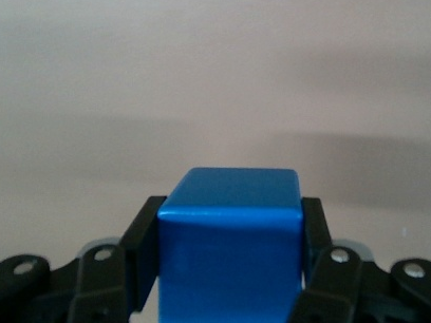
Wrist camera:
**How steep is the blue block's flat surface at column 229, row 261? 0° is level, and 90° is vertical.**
8 degrees.

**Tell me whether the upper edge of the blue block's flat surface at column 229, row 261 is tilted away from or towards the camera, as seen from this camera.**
Towards.

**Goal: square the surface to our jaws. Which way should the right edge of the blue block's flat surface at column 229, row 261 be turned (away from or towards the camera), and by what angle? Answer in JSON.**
{"turn": "away", "degrees": 2}

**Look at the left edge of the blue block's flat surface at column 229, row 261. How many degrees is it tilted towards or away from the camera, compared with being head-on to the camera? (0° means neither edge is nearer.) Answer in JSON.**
{"direction": "away", "degrees": 6}

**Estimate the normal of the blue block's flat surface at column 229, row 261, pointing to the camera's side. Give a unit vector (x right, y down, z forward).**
x=-0.14, y=0.23, z=-0.96

